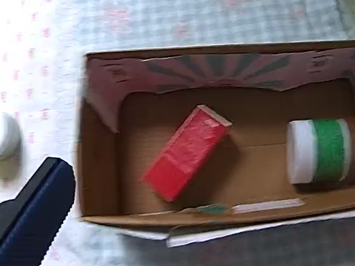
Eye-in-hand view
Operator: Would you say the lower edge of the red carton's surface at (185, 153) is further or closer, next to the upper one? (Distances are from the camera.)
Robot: closer
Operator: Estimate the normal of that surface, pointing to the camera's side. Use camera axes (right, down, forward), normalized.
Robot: (-0.11, -0.25, -0.96)
